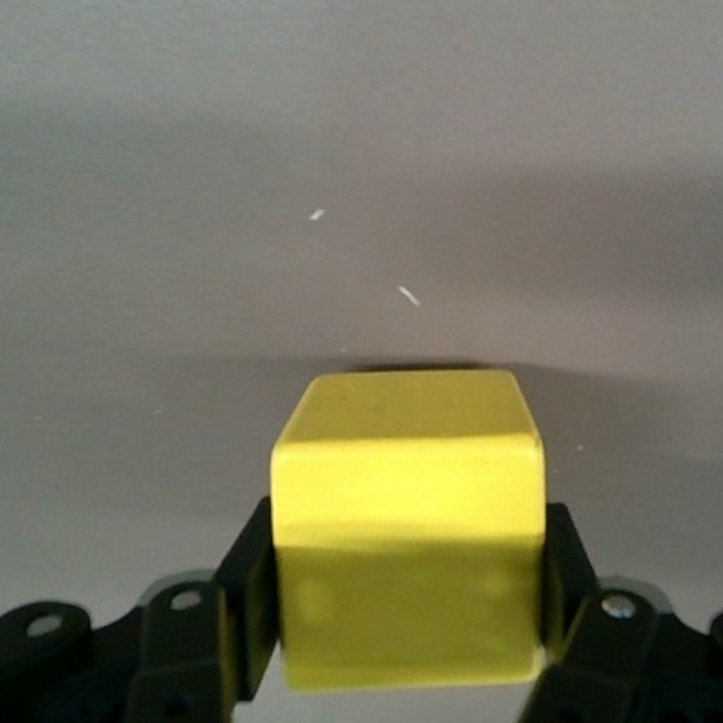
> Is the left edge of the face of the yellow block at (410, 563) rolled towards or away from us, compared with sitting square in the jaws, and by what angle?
Towards by 4°.
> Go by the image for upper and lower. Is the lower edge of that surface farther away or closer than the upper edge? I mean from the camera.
Farther away.
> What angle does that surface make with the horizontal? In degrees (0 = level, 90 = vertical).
14°.
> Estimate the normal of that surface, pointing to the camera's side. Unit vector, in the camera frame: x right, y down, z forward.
(-0.06, 0.18, -0.98)
